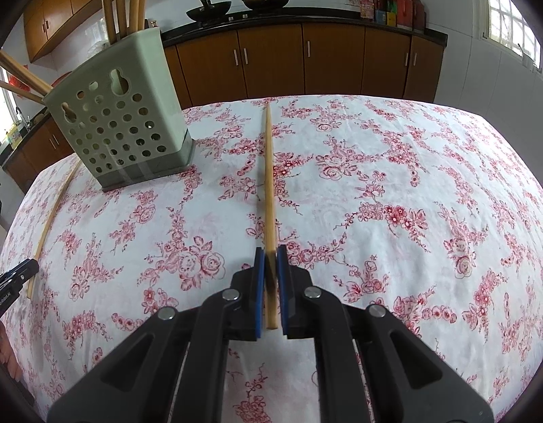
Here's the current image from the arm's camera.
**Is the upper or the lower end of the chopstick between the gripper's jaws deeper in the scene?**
upper

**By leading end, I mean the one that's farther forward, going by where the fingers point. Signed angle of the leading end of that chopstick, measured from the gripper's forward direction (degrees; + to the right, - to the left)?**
-1

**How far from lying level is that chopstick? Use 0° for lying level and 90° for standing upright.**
1°

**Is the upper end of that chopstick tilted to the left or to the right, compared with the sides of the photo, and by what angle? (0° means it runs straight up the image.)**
1° left

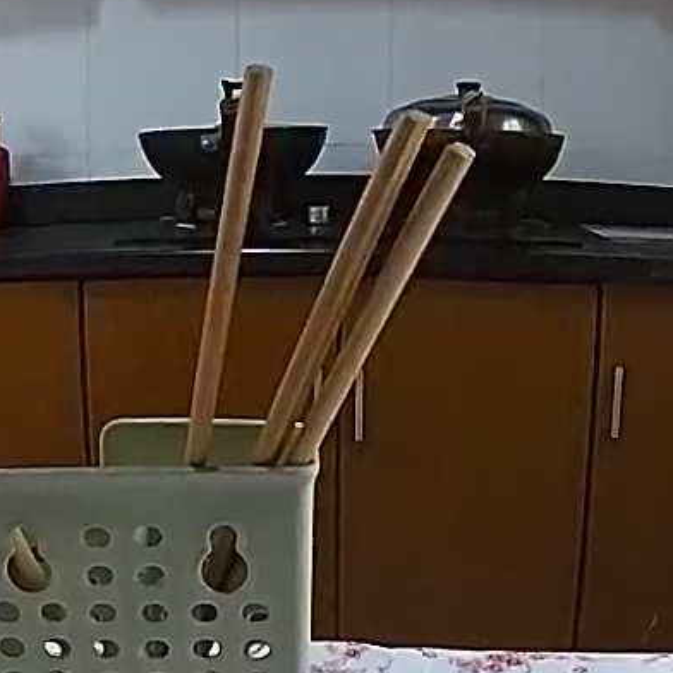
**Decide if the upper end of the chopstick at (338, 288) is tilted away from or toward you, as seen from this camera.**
toward

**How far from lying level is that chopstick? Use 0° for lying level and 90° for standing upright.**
62°

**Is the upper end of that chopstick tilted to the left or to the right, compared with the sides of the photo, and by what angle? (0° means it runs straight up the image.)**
24° right

